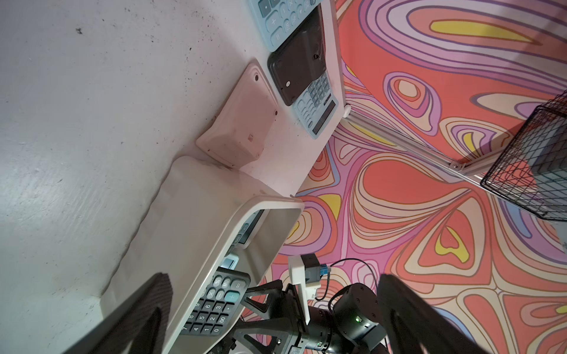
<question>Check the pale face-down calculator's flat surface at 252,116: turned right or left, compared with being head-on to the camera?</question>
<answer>right</answer>
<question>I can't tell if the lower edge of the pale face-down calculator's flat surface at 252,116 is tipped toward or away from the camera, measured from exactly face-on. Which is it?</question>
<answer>away from the camera</answer>
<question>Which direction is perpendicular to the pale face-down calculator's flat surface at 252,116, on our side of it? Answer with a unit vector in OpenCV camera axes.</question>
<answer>[0.87, 0.30, -0.40]</answer>
